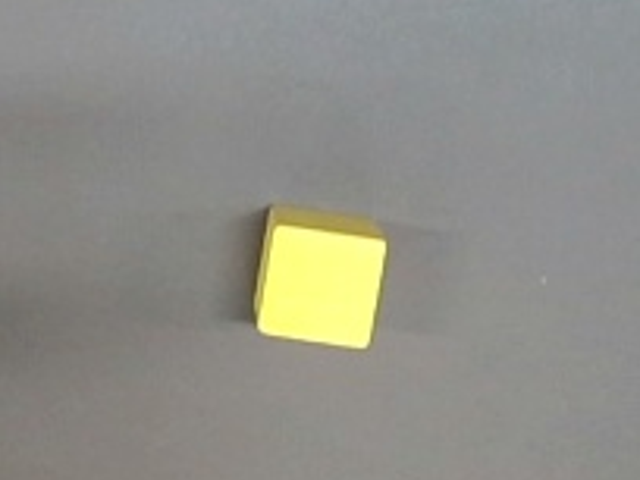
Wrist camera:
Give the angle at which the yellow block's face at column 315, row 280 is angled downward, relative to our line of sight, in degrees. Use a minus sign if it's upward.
12
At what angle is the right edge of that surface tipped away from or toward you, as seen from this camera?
Away from me by 3 degrees
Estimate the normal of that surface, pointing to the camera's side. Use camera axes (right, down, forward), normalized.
[0.06, 0.17, -0.98]
